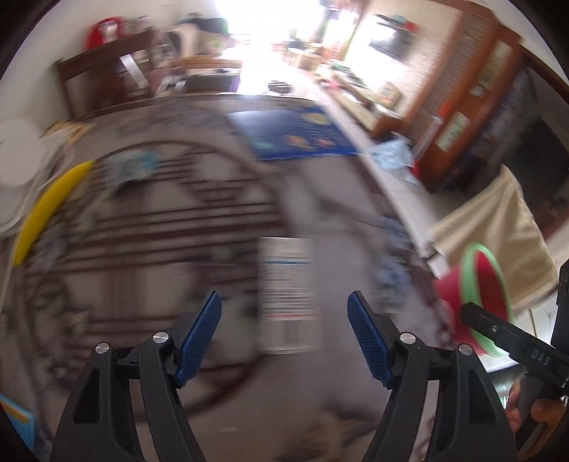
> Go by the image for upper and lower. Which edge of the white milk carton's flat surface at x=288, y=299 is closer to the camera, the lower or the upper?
lower
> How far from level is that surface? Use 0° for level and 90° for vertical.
4°
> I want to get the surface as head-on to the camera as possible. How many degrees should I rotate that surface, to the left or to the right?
turn it 12° left
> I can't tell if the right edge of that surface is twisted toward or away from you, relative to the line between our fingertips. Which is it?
away
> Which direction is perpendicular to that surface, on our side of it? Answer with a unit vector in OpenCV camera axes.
x=0.18, y=-0.56, z=-0.81
